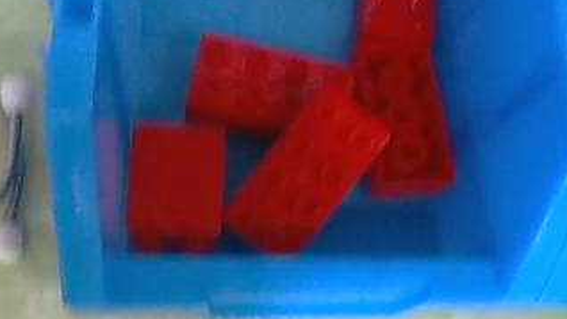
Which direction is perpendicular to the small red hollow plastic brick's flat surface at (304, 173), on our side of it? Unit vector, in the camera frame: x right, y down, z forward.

x=-0.07, y=-0.06, z=-1.00

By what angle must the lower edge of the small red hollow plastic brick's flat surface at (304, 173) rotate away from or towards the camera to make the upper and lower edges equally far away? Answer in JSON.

{"turn": "away", "degrees": 2}

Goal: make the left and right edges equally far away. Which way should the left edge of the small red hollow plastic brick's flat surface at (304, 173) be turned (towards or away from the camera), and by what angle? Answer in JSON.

{"turn": "towards", "degrees": 2}

